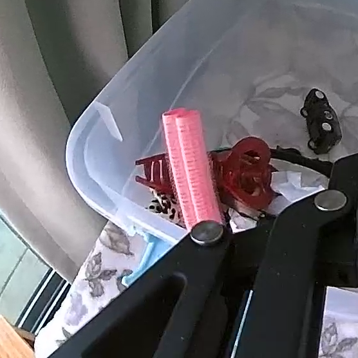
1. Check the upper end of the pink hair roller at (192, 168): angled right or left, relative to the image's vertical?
Left.
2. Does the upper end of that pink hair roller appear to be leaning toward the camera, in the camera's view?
Yes.
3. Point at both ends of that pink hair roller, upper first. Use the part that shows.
(182, 108) and (206, 228)
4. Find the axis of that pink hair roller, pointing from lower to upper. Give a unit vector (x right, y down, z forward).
(-0.17, -0.97, -0.18)
